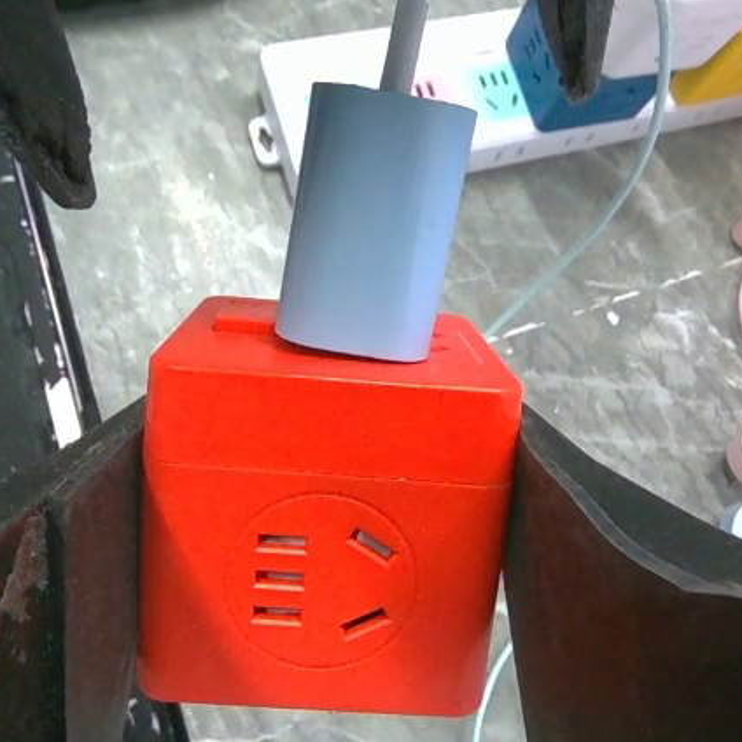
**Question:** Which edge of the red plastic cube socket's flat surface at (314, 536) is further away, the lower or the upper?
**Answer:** Lower

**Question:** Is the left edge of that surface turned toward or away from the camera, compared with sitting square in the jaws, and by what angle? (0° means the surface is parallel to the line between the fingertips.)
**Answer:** Toward by 2 degrees

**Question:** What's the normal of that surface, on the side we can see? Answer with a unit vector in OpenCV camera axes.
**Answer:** (0.04, 0.25, -0.97)

